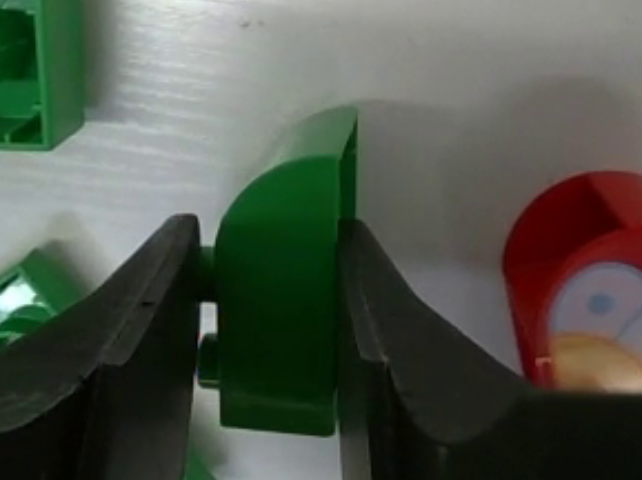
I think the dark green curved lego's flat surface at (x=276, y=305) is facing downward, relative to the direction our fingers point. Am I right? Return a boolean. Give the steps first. Normal (right, down, forward): x=-0.05, y=0.31, z=-0.95
Fingers: x=-0.01, y=-0.84, z=0.54
Result: false
